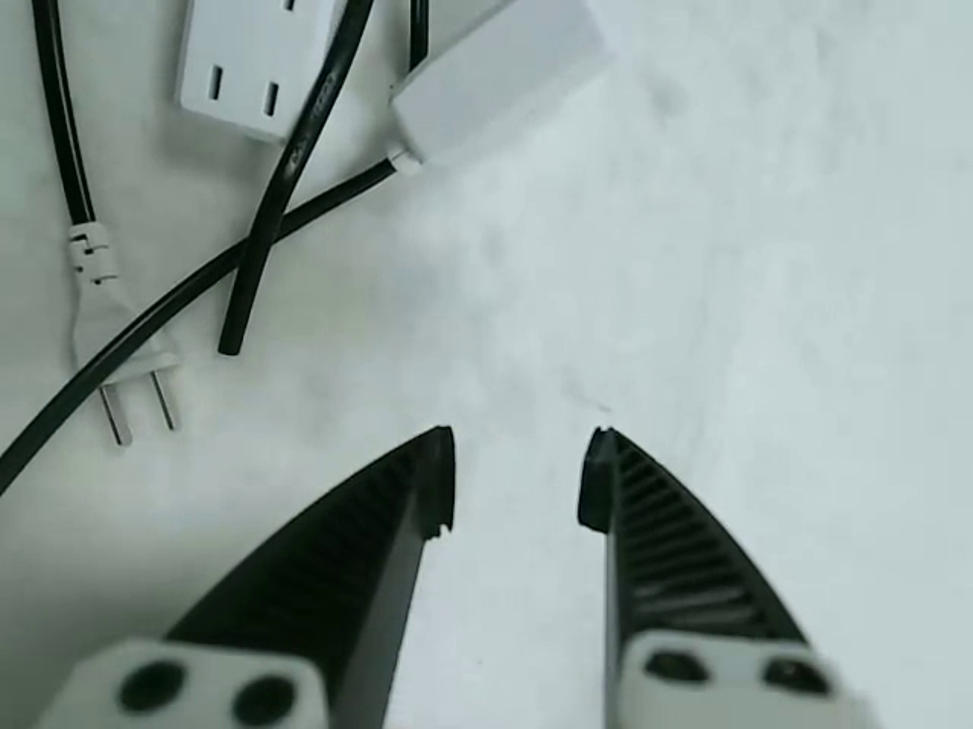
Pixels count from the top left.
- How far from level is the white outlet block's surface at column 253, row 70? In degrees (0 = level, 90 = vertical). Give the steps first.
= Normal (right, down, forward): x=0.09, y=0.16, z=-0.98
Up: x=0.08, y=0.14, z=-0.99
Result: 1 degree.
